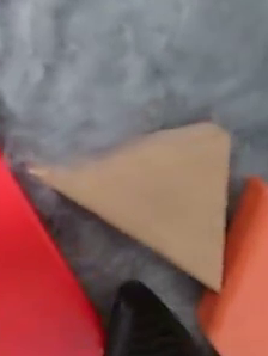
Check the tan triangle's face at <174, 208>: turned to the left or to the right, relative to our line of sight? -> To the right
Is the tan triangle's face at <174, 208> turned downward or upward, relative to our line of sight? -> Downward
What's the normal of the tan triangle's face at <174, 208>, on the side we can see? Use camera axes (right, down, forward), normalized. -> x=0.26, y=0.34, z=-0.91
